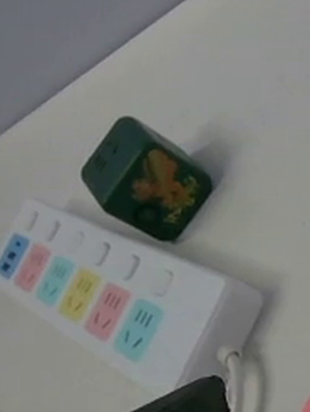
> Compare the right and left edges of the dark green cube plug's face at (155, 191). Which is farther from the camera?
Right.
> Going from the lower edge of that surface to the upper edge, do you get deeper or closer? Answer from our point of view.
Closer.
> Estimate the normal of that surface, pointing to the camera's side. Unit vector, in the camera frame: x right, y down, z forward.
x=0.25, y=0.38, z=-0.89
